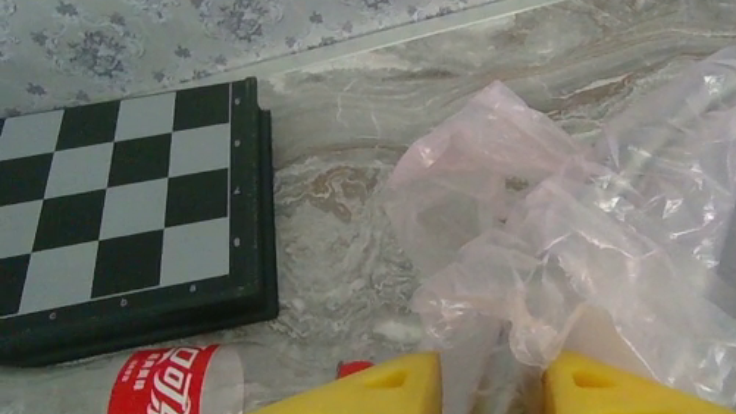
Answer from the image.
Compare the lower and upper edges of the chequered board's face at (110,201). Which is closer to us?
Lower
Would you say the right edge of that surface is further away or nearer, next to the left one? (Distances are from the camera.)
Nearer
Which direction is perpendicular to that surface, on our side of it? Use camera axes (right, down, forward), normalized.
(-0.15, -0.50, -0.85)
